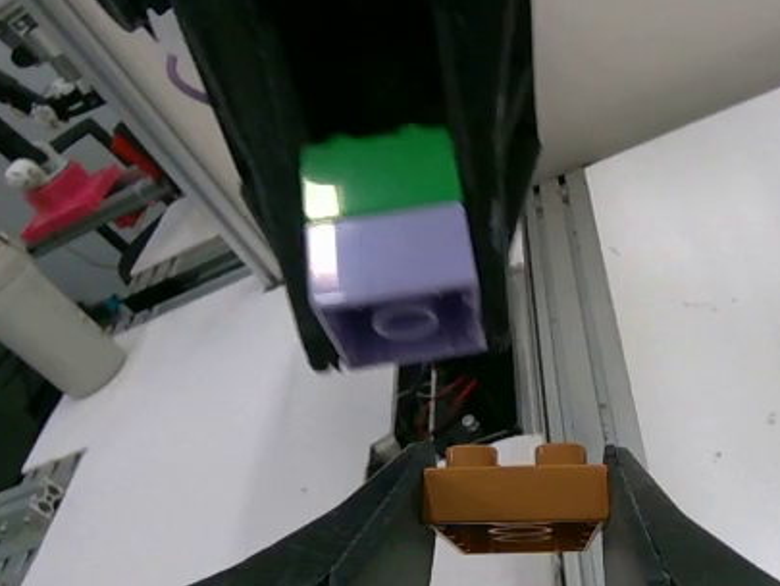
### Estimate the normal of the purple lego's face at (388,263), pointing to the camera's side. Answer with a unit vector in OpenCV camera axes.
x=-0.15, y=-0.47, z=-0.87

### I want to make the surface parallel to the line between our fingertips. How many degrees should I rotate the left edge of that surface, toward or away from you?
Turn it 3° away from me

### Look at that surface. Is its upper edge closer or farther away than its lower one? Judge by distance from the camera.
Farther away

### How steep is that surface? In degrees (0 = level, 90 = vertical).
34°

